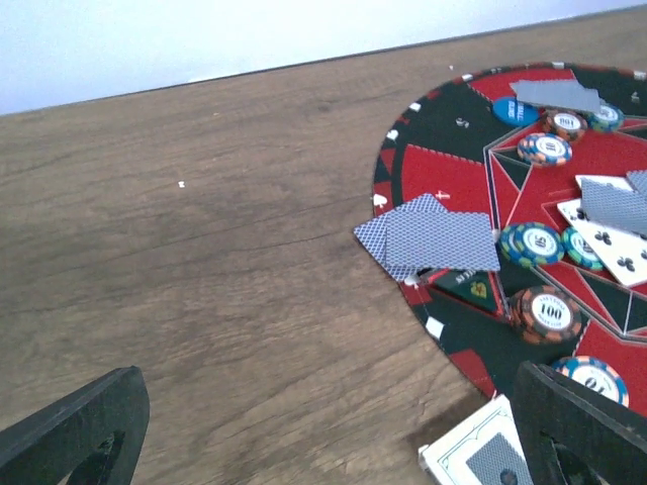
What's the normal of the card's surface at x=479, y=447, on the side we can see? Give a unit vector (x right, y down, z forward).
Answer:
[-0.01, -0.62, -0.79]
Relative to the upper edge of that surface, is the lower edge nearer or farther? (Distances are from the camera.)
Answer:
Nearer.
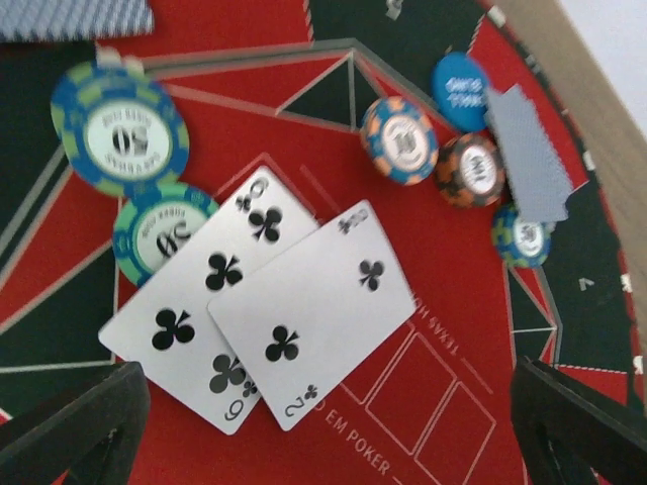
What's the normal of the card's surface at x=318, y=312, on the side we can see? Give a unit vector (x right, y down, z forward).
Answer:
[0.52, -0.08, -0.85]
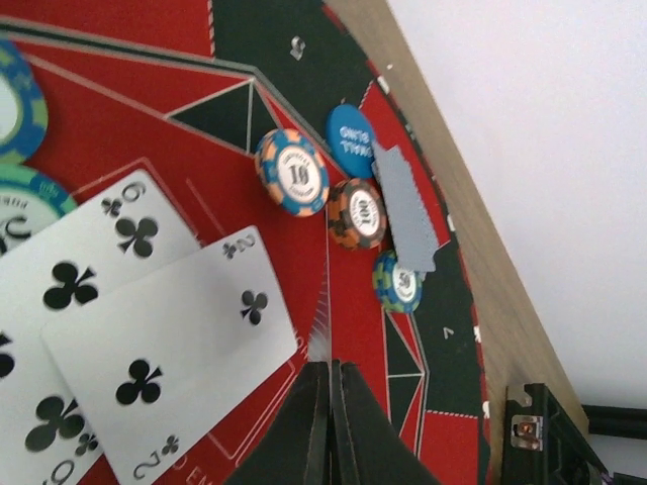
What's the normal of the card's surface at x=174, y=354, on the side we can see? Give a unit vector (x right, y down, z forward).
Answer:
[0.75, -0.15, -0.64]
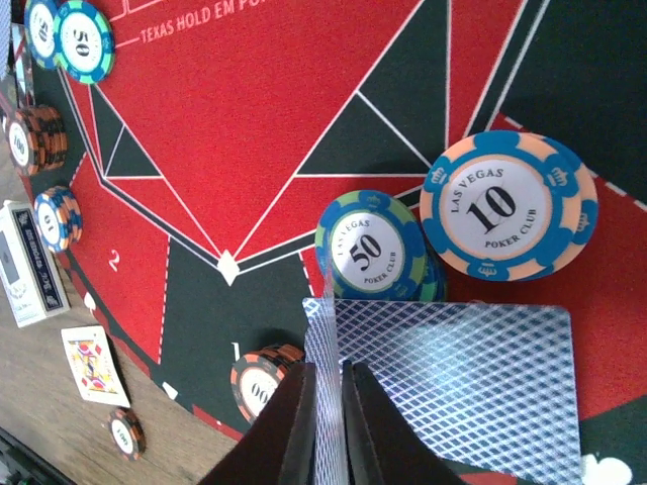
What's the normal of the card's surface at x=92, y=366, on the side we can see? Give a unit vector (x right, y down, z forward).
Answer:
[-0.58, 0.22, -0.79]
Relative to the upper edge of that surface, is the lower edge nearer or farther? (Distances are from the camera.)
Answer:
Farther.
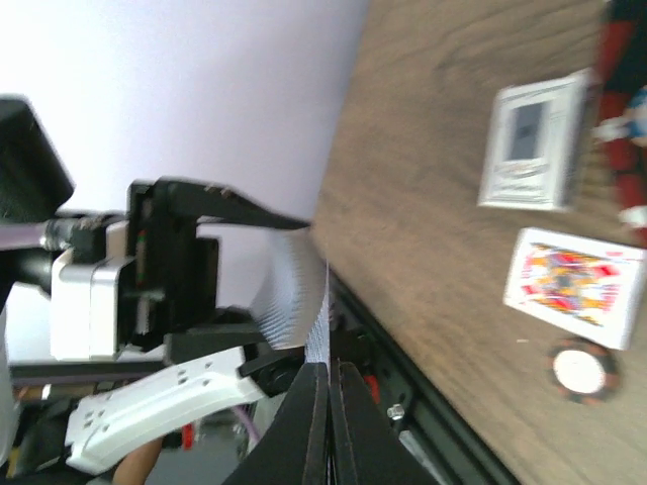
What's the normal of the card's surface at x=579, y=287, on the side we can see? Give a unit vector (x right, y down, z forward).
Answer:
[-0.91, -0.09, -0.41]
